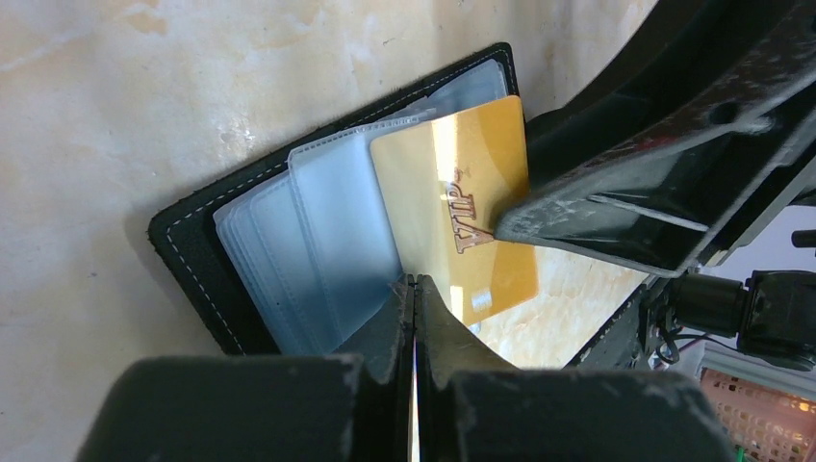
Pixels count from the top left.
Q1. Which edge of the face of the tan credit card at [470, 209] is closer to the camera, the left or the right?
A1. Left.

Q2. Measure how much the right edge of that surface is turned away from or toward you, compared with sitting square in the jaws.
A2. Away by 24°.

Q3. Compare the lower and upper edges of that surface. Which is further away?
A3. Lower.

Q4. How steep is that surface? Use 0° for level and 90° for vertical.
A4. 22°.

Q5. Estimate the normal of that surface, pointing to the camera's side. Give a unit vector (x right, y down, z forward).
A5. (0.39, 0.28, -0.88)

